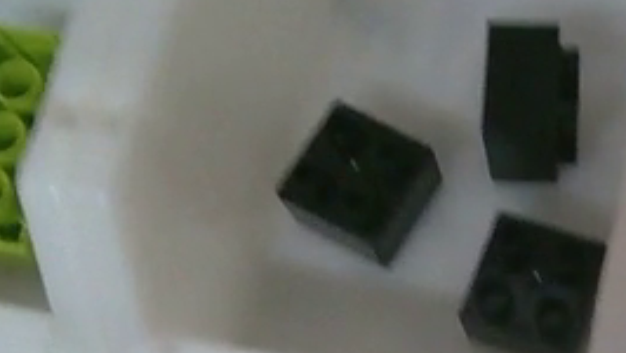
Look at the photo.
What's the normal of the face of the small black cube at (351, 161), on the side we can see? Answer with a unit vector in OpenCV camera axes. (-0.23, -0.29, -0.93)
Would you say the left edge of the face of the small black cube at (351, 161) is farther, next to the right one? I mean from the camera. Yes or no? yes
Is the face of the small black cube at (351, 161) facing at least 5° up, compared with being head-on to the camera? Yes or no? yes
